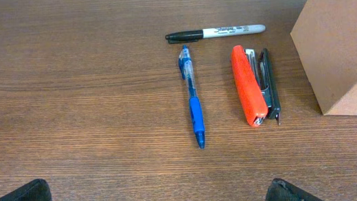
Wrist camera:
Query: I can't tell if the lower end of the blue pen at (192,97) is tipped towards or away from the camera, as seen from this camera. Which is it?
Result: towards the camera
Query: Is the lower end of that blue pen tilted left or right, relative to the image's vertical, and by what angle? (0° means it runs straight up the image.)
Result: 12° right
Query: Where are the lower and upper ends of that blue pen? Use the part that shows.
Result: (203,148) and (181,46)
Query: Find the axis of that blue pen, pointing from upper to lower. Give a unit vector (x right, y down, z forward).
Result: (0.13, 0.78, -0.62)
